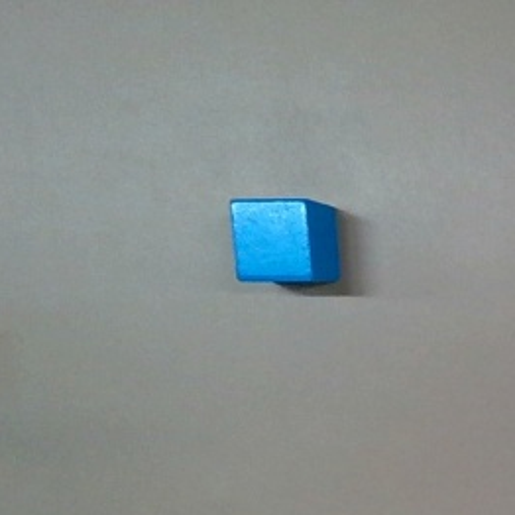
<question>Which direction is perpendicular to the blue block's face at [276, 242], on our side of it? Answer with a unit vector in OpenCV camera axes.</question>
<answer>[-0.39, -0.03, -0.92]</answer>
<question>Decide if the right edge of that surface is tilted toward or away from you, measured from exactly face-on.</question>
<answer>Toward me</answer>
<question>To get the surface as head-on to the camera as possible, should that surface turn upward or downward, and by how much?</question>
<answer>Turn it downward by 3 degrees</answer>
